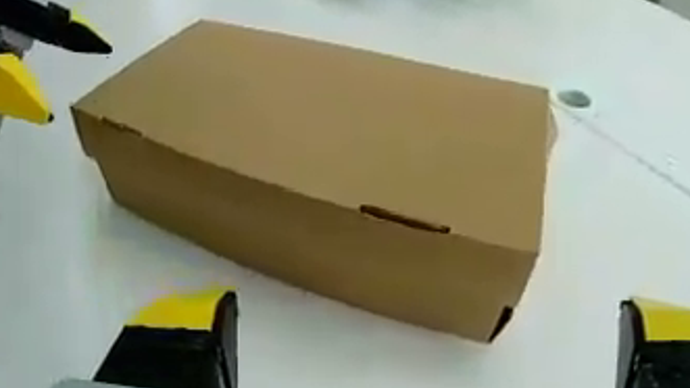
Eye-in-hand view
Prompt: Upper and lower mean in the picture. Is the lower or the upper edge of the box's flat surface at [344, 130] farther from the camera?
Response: The upper edge

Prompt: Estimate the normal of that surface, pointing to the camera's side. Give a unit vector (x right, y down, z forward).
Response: [-0.01, -0.71, -0.70]

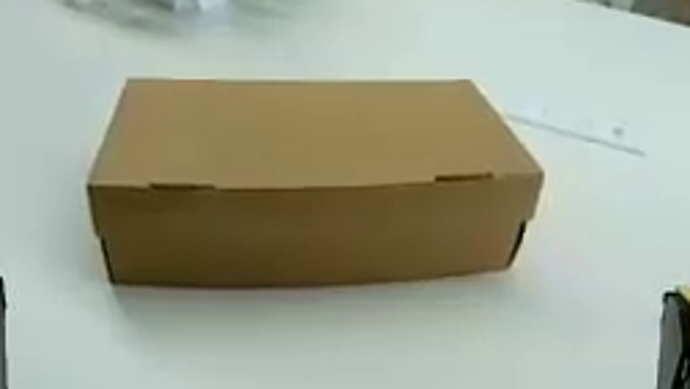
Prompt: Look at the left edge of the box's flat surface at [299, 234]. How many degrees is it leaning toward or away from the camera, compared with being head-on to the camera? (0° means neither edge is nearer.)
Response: Toward the camera by 7 degrees

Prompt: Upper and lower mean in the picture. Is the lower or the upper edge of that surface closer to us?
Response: The upper edge

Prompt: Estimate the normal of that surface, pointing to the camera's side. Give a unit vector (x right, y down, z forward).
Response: [0.16, 0.60, -0.78]

